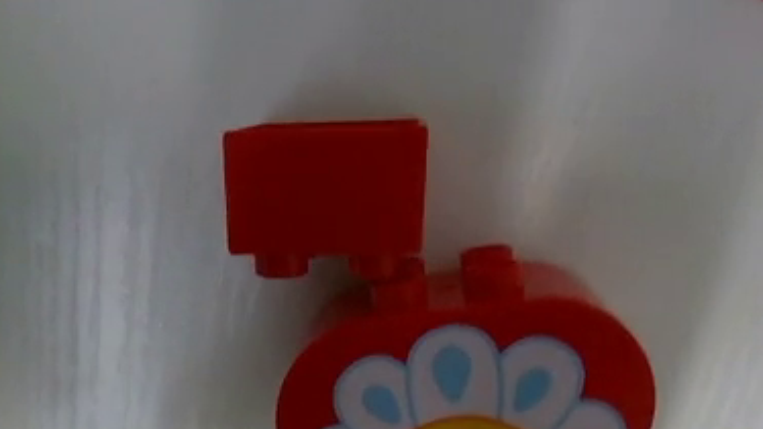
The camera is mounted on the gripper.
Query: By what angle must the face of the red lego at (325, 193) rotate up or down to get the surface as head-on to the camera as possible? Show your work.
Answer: Normal (right, down, forward): x=-0.03, y=0.15, z=-0.99
Result: turn it 7° up
